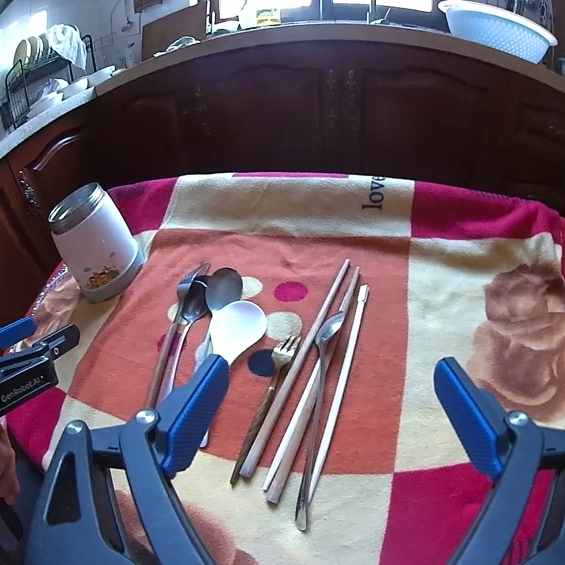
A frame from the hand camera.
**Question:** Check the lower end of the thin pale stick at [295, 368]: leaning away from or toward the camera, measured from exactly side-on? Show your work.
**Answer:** Ends: lower [243, 476]; upper [348, 259]
Axis, upper to lower (right, down, forward): [-0.45, 0.70, -0.56]
Result: toward

